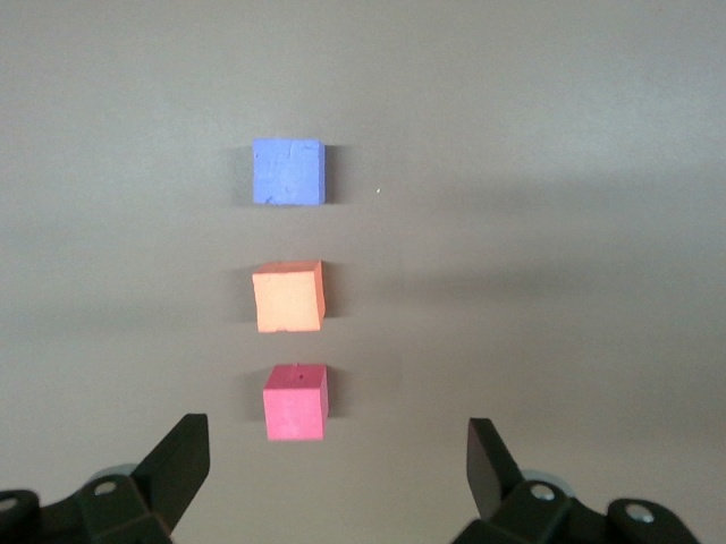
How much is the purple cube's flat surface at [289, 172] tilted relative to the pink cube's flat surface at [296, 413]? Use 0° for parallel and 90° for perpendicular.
2 deg.
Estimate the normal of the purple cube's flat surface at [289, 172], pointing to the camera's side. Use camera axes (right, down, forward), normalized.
(-0.01, 0.24, -0.97)
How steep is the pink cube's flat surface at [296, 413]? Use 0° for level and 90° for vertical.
1 deg.
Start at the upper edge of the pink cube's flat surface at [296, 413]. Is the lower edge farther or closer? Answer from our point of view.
Farther.
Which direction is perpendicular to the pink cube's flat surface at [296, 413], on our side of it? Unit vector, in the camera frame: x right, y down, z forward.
(-0.03, 0.22, -0.98)
